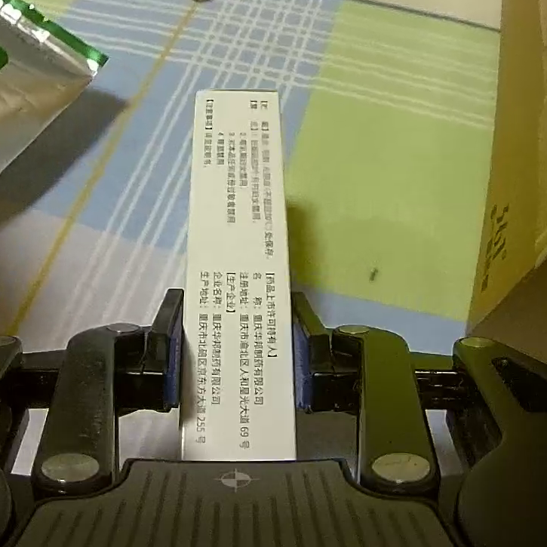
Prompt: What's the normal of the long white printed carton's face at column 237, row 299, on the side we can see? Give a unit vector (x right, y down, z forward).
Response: (0.03, -0.43, -0.90)

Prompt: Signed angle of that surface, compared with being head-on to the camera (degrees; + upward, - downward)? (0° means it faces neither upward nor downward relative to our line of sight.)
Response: 23

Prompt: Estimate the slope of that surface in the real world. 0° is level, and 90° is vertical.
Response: 1 deg

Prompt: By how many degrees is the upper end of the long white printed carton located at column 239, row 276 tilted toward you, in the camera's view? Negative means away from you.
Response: -28

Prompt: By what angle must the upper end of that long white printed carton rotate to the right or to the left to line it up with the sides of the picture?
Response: turn it 1 deg left

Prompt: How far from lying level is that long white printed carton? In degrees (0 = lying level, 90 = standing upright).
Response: 1 deg

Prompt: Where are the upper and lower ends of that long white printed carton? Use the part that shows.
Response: column 240, row 90 and column 236, row 462

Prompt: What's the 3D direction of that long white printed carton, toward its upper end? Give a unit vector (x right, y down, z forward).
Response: (-0.02, -0.90, 0.43)

